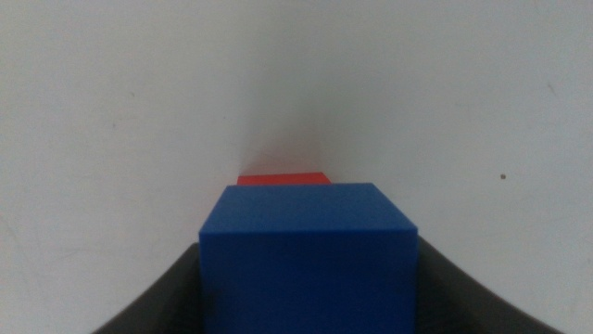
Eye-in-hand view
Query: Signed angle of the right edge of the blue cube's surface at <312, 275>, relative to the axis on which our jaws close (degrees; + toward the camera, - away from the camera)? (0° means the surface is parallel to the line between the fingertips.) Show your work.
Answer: Normal (right, down, forward): (0.02, 0.11, -0.99)
Line between the fingertips: (1.00, -0.04, -0.01)
Result: -2
